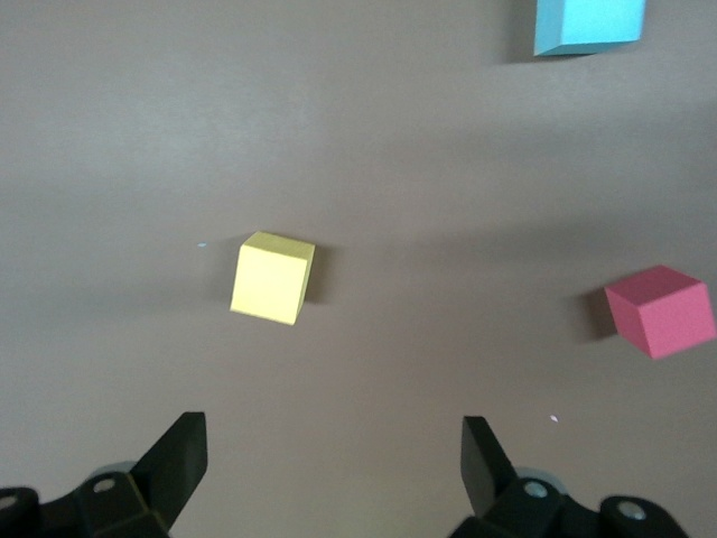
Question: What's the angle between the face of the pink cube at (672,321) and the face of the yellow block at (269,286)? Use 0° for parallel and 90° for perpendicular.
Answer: 1 deg

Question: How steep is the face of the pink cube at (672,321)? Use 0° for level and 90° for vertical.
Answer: 1 deg

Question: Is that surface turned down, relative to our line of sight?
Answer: yes

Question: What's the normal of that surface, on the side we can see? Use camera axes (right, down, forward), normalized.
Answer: x=-0.02, y=0.27, z=-0.96

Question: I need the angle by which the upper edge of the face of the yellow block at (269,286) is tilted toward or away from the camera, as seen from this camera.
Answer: toward the camera by 19 deg

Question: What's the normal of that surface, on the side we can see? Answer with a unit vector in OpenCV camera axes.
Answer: x=-0.02, y=0.29, z=-0.96

